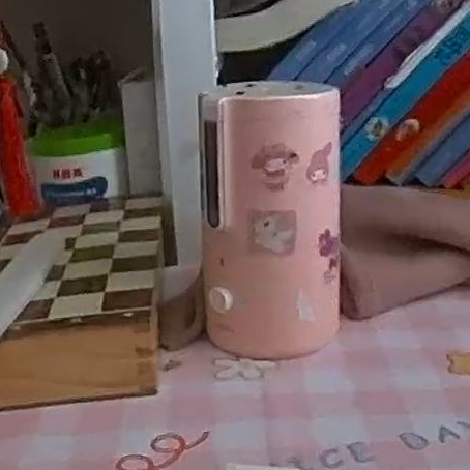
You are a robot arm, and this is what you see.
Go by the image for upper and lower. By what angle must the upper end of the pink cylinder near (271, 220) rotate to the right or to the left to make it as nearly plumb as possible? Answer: Turn it left by 1 degree
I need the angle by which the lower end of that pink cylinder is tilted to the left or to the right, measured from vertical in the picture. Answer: Left by 1 degree
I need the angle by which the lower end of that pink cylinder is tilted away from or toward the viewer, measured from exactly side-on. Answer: Away by 17 degrees
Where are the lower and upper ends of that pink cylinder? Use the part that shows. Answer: (270, 359) and (273, 82)
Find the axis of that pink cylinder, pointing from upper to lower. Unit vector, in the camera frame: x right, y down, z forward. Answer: [0.02, 0.95, 0.30]
